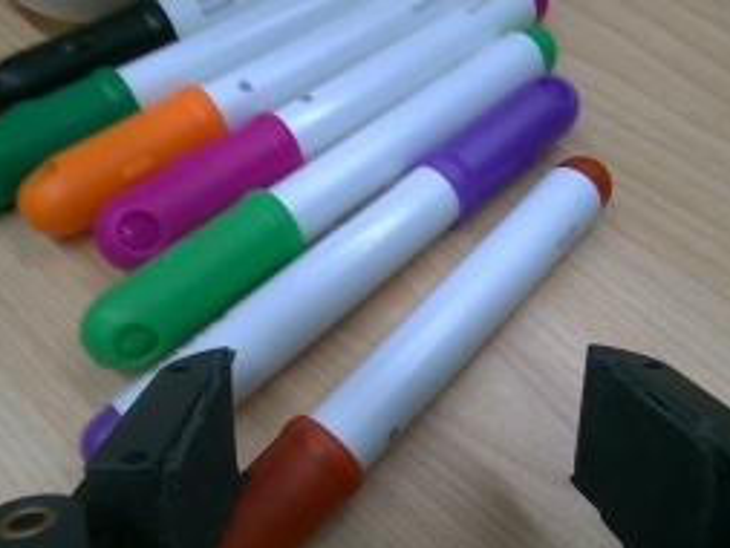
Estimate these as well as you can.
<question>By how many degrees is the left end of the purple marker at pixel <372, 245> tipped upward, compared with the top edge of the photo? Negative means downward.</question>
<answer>-38</answer>
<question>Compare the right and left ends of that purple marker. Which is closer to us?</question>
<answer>Left</answer>
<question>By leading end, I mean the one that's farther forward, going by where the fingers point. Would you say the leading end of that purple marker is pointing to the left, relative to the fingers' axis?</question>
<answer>No</answer>
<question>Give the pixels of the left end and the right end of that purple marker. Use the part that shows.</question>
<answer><188, 391> and <572, 86></answer>
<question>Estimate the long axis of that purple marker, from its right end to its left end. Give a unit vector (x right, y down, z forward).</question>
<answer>(-0.72, 0.58, -0.37)</answer>
